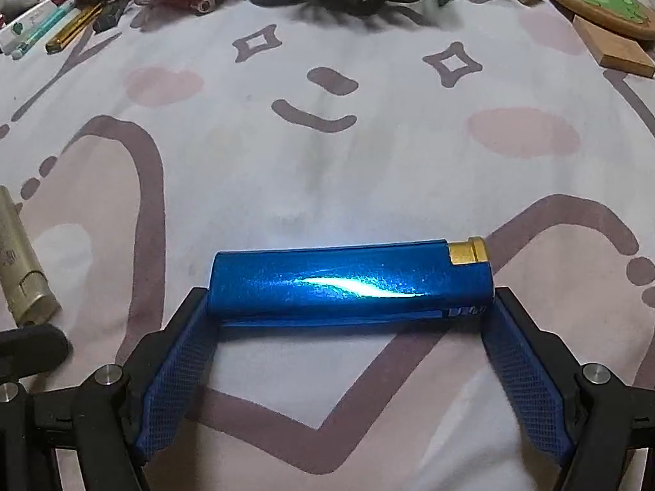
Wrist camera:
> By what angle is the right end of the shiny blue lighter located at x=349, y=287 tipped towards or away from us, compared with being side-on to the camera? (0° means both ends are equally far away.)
2° towards
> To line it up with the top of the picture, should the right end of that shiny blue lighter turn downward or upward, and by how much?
turn it 3° down
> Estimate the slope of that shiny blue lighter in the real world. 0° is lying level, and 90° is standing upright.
0°
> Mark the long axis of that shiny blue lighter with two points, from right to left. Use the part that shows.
x=493, y=275 and x=206, y=290
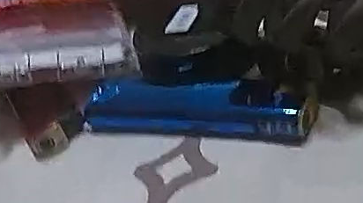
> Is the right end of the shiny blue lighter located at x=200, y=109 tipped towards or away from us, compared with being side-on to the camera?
towards
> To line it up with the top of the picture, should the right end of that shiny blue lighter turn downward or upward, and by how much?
turn it 2° up
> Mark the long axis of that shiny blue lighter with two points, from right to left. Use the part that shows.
x=316, y=116 and x=84, y=106
